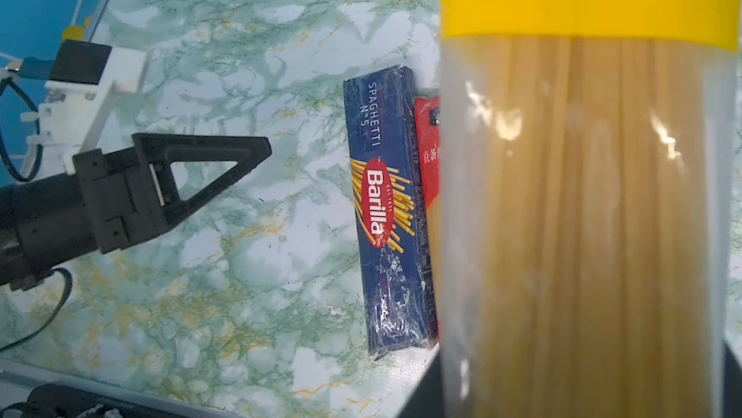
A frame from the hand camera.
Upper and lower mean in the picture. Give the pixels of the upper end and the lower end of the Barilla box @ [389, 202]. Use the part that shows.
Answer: [375, 68] and [404, 356]
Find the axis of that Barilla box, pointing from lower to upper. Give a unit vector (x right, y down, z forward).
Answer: x=-0.15, y=-0.98, z=0.13
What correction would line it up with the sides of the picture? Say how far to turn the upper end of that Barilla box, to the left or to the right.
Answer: Turn it 6 degrees to the right
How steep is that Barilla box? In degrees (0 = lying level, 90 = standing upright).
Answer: 2 degrees
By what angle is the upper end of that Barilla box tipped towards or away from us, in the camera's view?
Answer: 9 degrees away from us
